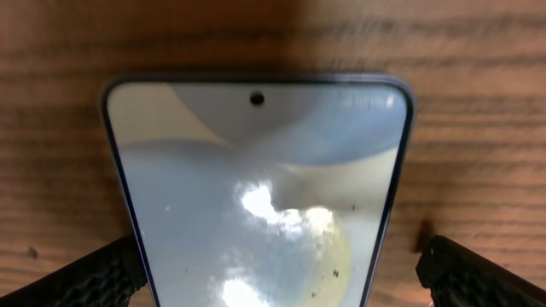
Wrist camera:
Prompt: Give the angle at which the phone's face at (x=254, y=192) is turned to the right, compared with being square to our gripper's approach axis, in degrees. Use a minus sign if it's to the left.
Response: 1

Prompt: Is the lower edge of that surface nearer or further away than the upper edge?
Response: further away

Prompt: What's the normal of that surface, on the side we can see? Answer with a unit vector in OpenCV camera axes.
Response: [0.02, 0.40, -0.92]

